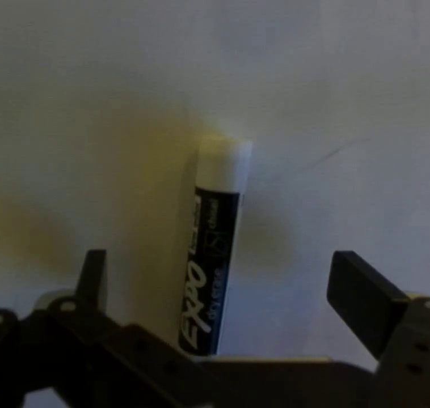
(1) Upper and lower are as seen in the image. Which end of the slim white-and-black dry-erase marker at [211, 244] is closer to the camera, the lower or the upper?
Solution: Upper.
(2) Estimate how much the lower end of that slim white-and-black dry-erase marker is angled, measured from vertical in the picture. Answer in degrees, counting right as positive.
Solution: -9
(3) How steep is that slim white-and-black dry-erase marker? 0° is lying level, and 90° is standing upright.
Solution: 1 degree.
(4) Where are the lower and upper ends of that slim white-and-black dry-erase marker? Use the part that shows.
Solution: [194, 354] and [229, 137]
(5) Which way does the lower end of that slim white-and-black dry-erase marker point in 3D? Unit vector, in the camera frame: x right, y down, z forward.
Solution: x=-0.15, y=0.97, z=0.18
